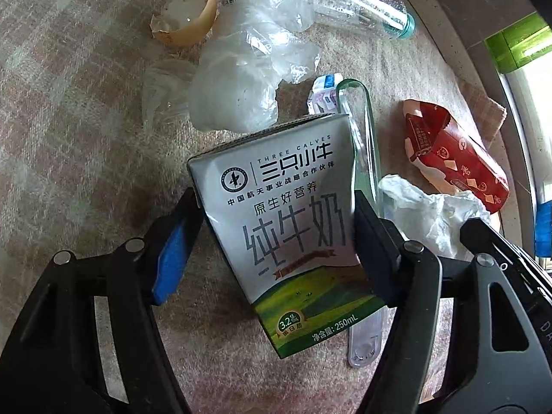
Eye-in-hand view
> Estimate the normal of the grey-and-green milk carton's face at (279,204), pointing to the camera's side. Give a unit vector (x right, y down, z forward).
x=0.18, y=0.43, z=-0.89
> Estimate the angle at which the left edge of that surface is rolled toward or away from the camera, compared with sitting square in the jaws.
9° toward.
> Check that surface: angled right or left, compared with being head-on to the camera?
Right.
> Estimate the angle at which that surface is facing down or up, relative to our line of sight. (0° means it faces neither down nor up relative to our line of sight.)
25° down.
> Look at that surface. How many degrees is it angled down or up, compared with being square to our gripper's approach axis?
7° up.
